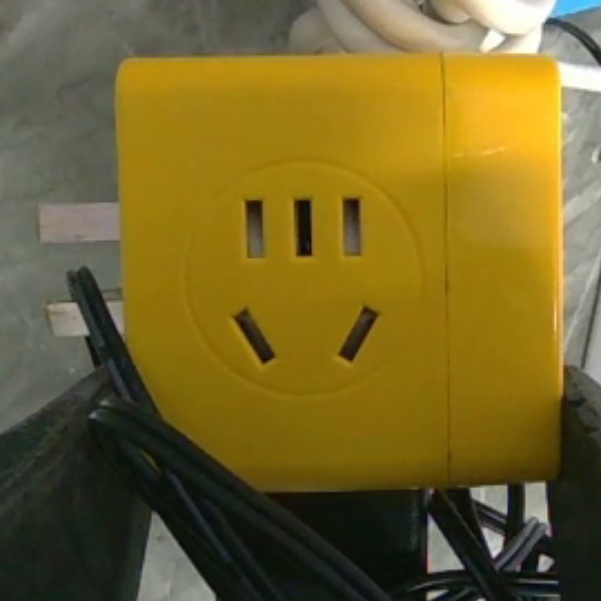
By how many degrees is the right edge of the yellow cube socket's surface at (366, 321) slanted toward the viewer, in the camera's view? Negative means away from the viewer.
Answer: 0
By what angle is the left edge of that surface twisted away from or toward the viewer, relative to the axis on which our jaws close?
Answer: 2 degrees toward
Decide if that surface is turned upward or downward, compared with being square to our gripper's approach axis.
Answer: up
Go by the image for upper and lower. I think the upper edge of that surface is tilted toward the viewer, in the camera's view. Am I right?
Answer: yes
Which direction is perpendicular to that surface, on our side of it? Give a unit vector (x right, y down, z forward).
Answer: x=-0.06, y=0.15, z=-0.99
